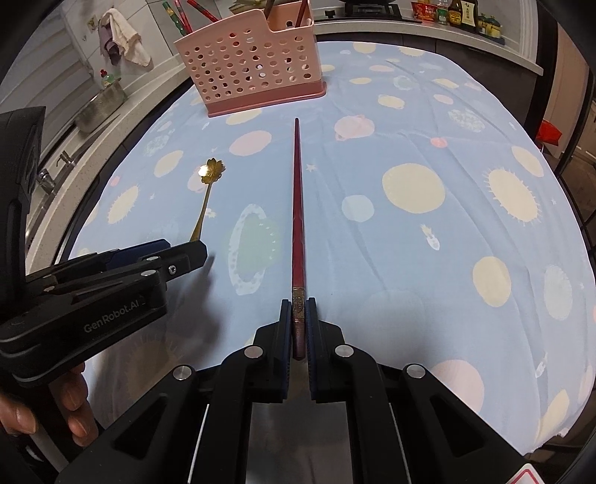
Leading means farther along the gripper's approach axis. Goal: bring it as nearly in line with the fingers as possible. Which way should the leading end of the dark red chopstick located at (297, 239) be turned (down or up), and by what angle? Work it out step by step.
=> Ends: upper (296, 118); lower (299, 360)
Axis, lower to upper (right, down, forward): (-0.01, -0.84, 0.54)
Fingers: (0.00, -0.22, 0.98)
Result: Turn it 44 degrees down.
